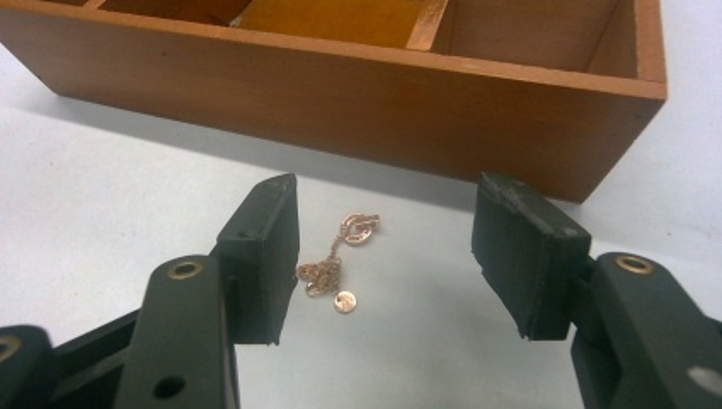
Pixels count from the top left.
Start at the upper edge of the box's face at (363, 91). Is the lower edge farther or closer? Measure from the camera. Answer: farther
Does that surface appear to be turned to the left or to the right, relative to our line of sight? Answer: left
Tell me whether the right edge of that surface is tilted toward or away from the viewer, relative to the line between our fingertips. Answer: toward
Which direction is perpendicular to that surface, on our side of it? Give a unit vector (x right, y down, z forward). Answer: x=-0.31, y=0.83, z=-0.47
